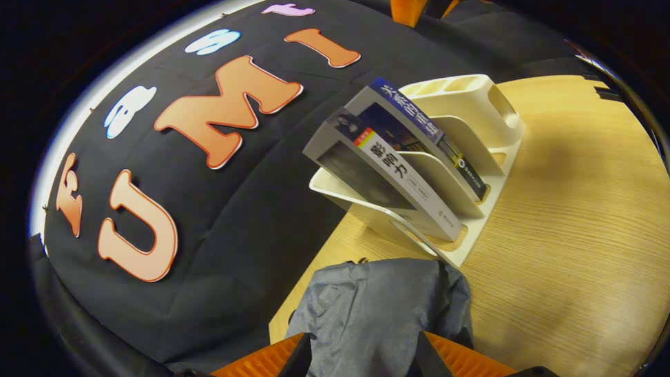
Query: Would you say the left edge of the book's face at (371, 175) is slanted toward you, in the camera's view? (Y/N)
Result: N
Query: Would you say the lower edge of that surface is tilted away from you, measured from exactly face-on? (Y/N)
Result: Y
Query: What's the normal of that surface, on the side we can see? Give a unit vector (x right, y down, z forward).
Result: (-0.62, 0.75, -0.22)
